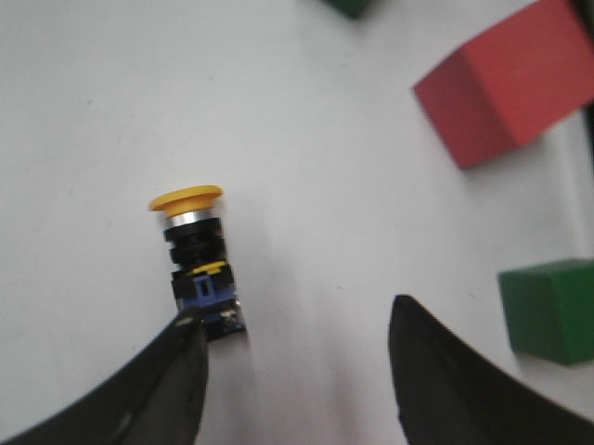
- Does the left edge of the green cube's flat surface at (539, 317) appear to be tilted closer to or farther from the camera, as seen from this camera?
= farther from the camera
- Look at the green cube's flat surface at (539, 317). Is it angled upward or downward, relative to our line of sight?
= downward
